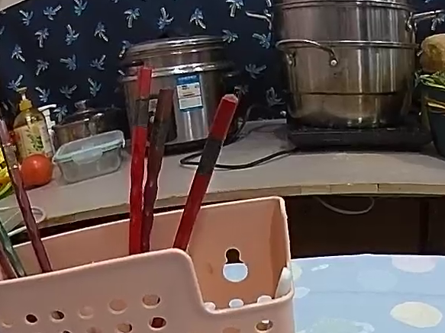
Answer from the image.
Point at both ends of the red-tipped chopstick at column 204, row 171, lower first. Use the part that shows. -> column 178, row 249 and column 232, row 94
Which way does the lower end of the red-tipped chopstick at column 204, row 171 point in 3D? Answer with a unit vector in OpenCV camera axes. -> x=-0.32, y=0.93, z=0.20
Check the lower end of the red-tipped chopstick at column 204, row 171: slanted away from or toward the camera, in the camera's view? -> Away from the camera.
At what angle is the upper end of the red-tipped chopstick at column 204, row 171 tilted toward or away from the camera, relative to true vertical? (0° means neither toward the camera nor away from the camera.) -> 1° toward the camera.
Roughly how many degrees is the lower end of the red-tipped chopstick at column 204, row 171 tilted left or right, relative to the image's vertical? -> 19° left.
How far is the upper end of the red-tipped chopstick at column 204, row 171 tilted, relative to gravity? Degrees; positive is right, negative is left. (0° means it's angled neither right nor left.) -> 27
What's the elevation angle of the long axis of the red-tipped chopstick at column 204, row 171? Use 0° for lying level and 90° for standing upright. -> 63°.
